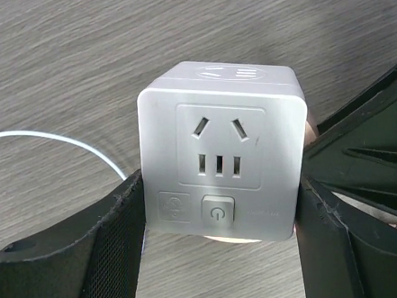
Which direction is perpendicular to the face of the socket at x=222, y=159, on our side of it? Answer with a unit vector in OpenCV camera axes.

x=-0.19, y=0.28, z=-0.94

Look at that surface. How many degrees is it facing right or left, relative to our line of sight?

Left by 7 deg

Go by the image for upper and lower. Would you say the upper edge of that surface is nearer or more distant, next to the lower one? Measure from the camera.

Nearer

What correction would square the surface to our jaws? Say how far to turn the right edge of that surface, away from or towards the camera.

Turn it away from the camera by 6 deg

